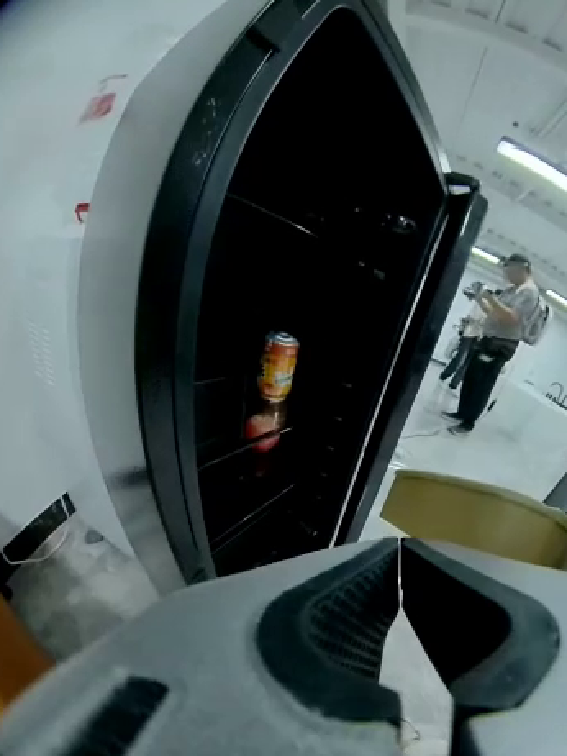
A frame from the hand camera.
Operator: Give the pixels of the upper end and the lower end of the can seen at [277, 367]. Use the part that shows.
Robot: [285, 333] and [271, 401]
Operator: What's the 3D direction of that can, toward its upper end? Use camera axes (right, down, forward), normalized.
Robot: (0.19, -0.92, -0.33)
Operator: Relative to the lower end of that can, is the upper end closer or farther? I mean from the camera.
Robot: Closer
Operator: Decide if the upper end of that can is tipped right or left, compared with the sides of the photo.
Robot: Right
